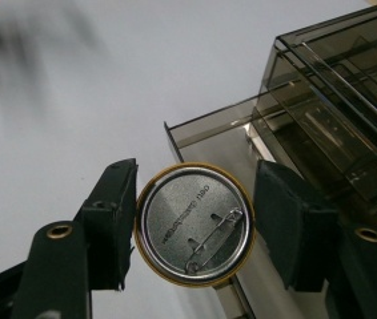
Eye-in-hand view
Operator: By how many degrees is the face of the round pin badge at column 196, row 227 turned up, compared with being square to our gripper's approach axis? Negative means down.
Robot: 35
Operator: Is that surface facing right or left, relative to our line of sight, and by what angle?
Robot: Right by 4 degrees.
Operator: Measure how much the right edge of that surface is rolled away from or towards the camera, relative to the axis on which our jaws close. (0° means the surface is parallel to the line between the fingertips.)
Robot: Towards by 2 degrees.
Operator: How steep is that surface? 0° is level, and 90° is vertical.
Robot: 15 degrees.
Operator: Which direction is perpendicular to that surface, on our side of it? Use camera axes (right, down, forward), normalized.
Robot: [0.04, -0.29, -0.95]
